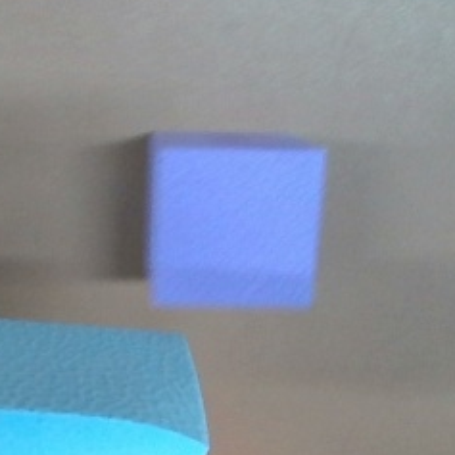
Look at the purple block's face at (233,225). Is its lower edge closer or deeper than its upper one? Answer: Deeper
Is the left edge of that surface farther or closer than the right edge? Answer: Closer
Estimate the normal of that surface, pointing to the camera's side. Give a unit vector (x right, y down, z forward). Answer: x=0.14, y=0.23, z=-0.96
